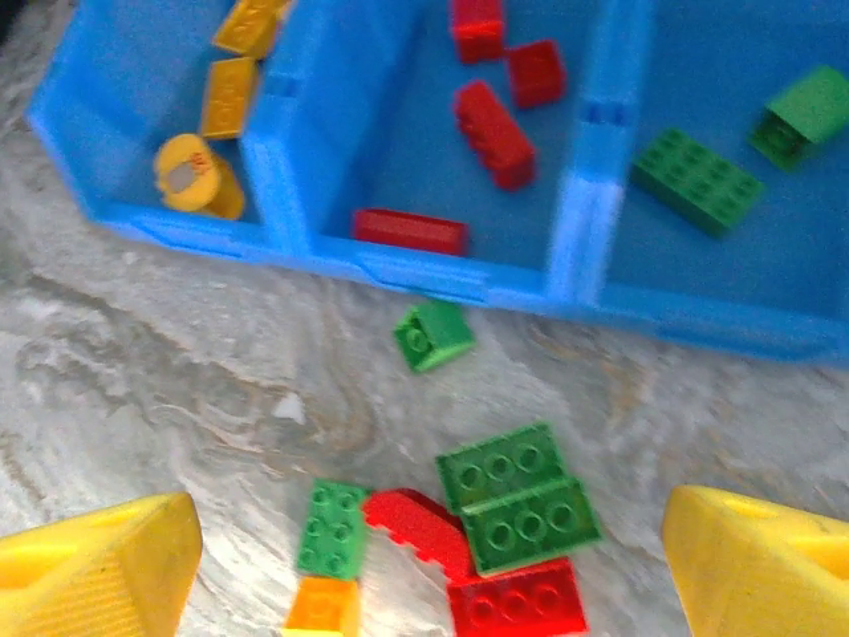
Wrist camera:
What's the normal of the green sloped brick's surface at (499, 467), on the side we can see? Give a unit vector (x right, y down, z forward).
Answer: [-0.21, -0.29, -0.93]
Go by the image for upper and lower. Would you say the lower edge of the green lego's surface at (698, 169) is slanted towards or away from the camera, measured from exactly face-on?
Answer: towards
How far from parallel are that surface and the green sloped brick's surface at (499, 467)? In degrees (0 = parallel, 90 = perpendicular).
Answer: 6°
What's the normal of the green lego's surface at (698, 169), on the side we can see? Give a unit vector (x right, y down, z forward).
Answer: [-0.26, -0.20, -0.95]
